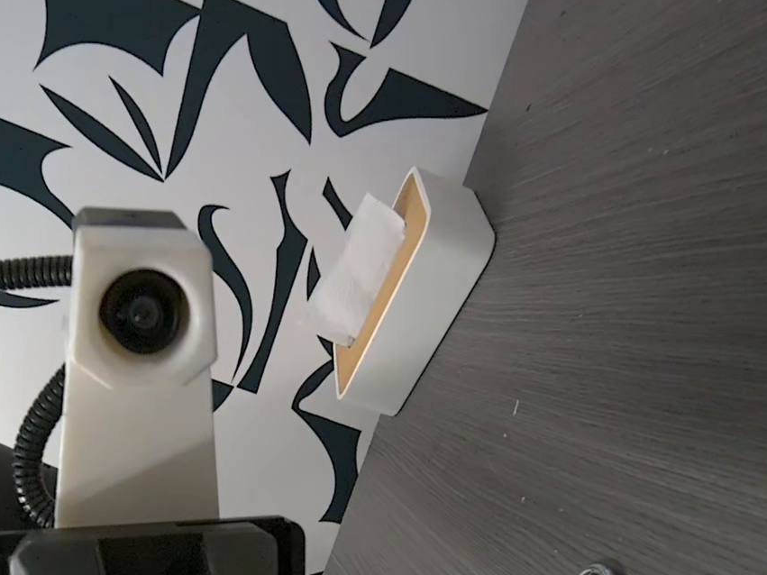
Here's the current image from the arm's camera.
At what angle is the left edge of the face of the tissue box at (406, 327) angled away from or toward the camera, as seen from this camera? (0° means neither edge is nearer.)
toward the camera by 13 deg

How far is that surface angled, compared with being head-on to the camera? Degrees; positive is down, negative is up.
31

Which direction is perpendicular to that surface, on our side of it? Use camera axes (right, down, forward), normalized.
[0.17, 0.45, -0.88]

